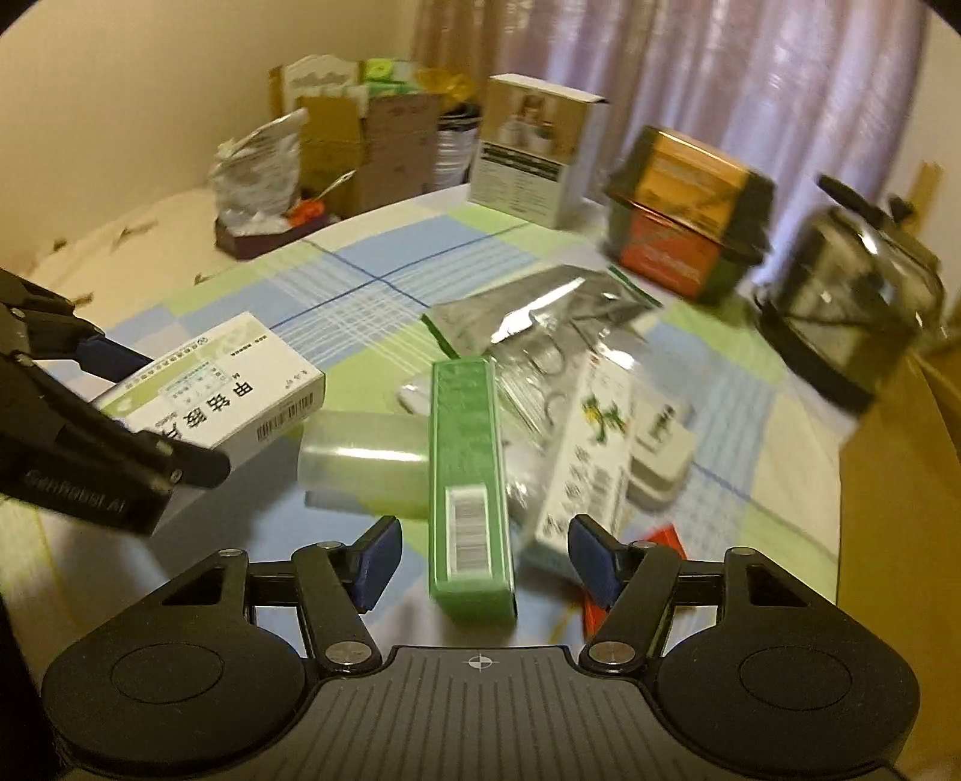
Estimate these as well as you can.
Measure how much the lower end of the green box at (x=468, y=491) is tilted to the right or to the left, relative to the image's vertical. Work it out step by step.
Ends: lower (x=475, y=624); upper (x=462, y=358)
Result: to the right by 3 degrees
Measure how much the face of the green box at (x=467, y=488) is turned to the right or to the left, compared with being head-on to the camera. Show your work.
Normal (right, down, forward): (-0.10, -0.63, -0.77)
Result: to the left by 8 degrees
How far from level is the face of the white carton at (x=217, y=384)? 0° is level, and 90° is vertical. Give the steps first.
Normal (right, down, forward): (0.24, -0.70, -0.68)
Up: (0.16, -0.73, -0.67)
Result: 5 degrees
